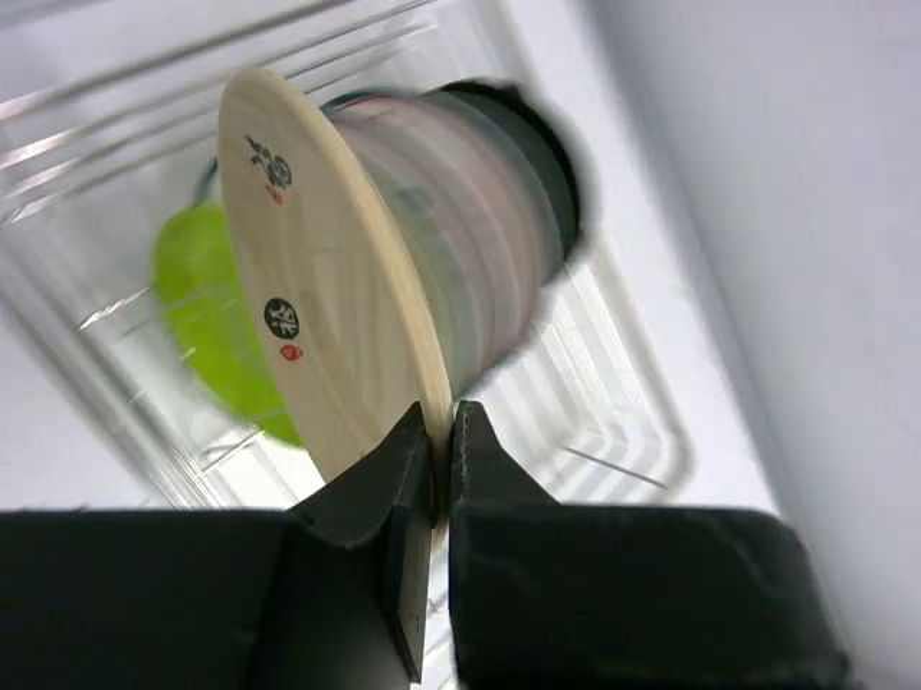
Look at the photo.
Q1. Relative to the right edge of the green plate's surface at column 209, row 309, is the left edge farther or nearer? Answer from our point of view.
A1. Farther.

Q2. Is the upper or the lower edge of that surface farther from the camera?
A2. Lower.

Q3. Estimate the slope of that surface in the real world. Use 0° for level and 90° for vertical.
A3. 64°.

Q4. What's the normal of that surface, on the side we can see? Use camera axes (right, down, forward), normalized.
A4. x=-0.39, y=0.49, z=-0.78

